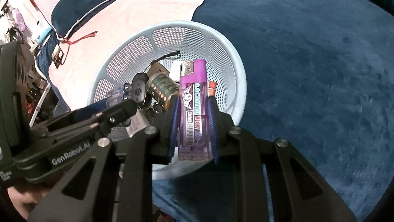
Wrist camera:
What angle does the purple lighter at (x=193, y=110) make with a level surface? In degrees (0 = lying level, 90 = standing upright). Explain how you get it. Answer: Ends: upper (x=192, y=59); lower (x=193, y=161)
Axis, lower to upper (right, down, forward): [-0.01, -0.98, 0.18]
Up: [-0.21, -0.31, -0.93]
Result: 8 deg
